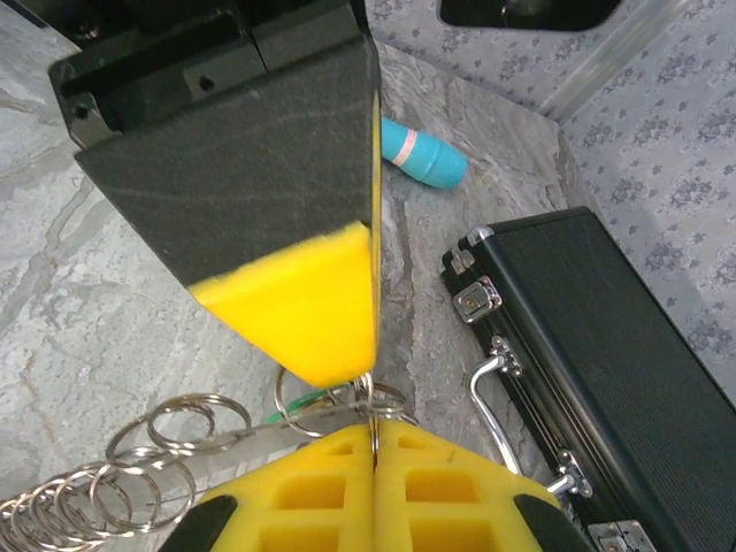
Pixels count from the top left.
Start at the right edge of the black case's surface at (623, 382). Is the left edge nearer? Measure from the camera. yes
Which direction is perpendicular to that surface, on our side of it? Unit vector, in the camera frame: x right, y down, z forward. (0.47, -0.50, -0.73)
